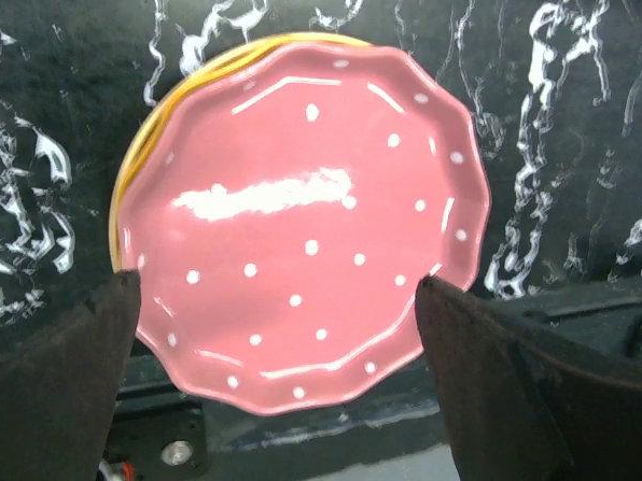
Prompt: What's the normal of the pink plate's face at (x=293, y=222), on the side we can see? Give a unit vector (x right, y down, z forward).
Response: [0.40, 0.38, -0.84]

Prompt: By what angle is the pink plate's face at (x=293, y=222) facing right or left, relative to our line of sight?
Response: Right by 22 degrees

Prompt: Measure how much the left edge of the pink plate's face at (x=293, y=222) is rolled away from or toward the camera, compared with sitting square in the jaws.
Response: Toward by 19 degrees

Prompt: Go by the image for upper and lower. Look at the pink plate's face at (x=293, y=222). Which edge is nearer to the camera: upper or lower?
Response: Upper

